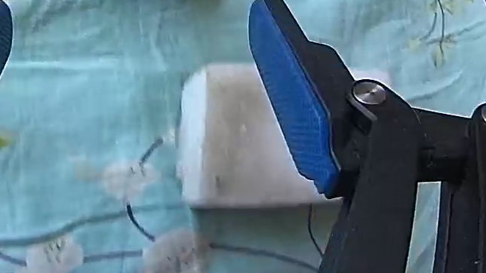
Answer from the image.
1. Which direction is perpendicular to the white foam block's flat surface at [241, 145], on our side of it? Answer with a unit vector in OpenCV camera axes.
[0.40, -0.10, -0.91]
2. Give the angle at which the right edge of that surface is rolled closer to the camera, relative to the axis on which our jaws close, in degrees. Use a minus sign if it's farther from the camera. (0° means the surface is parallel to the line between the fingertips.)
-10
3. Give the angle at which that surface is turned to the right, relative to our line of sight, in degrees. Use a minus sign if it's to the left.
24
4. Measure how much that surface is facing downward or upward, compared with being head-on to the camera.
5 degrees up
